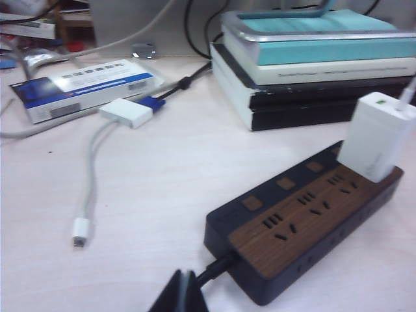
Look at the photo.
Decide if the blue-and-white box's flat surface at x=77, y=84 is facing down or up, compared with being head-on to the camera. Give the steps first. Normal (right, down, forward): (0.05, -0.79, -0.61)
Result: Up
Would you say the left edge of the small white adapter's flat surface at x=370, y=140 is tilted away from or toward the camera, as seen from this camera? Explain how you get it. Normal (right, down, forward): (-0.78, 0.31, -0.54)
Result: Away from the camera
